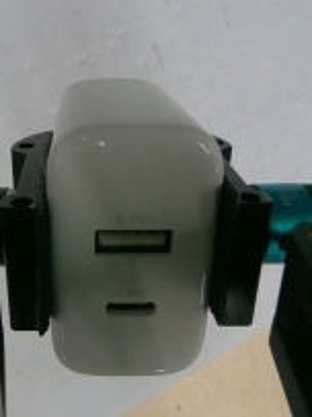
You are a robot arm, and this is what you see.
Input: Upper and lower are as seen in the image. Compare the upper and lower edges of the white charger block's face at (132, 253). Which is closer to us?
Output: Upper
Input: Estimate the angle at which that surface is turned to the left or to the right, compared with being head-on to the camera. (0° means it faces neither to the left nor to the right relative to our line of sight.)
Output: Right by 7°
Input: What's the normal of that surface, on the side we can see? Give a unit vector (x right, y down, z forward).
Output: [0.16, 0.36, -0.92]
